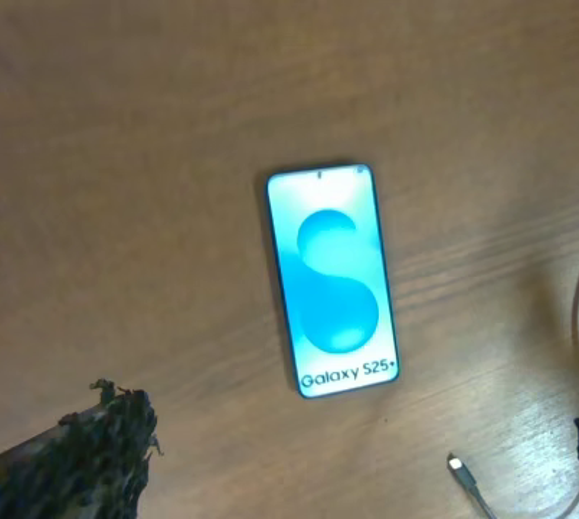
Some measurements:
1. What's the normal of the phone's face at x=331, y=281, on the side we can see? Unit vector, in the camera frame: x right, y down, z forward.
(0.04, 0.06, -1.00)
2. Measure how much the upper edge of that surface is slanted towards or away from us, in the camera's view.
towards us by 6 degrees
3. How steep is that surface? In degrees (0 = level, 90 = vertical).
1 degree
